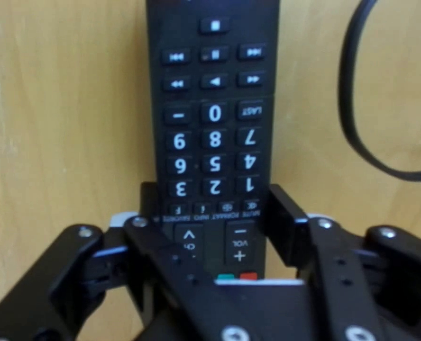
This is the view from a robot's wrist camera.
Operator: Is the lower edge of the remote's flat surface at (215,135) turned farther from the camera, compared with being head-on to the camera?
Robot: Yes.
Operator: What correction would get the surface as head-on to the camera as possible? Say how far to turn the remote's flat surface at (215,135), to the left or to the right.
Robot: Turn it 7° left.
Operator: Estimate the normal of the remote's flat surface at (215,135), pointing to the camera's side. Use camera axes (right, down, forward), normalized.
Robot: (0.10, 0.31, -0.95)
